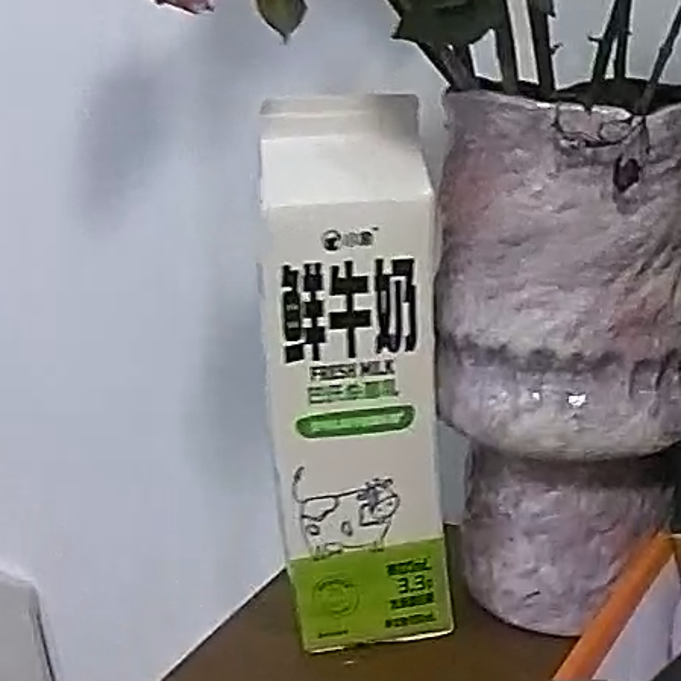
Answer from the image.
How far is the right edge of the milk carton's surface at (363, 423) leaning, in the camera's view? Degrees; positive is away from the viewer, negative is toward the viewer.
8

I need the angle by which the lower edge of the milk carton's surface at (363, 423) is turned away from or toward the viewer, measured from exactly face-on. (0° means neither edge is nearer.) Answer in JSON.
{"direction": "away", "degrees": 20}

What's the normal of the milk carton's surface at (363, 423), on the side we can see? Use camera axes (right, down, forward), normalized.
(0.10, 0.28, -0.96)

